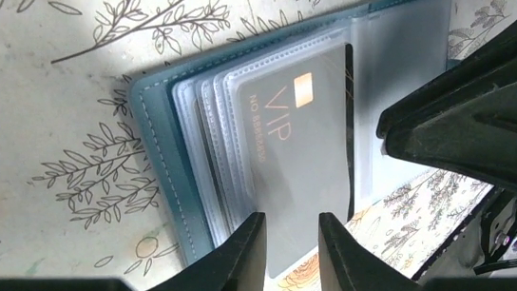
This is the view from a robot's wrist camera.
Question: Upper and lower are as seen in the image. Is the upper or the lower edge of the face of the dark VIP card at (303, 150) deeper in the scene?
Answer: lower

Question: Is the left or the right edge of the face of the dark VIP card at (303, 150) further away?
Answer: right

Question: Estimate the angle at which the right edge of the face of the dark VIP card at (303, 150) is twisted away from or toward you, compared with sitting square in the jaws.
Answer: 41° away

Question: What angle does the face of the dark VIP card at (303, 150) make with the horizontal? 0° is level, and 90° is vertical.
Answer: 2°

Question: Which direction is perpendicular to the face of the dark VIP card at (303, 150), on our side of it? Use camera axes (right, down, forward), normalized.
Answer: [0.58, 0.31, -0.76]

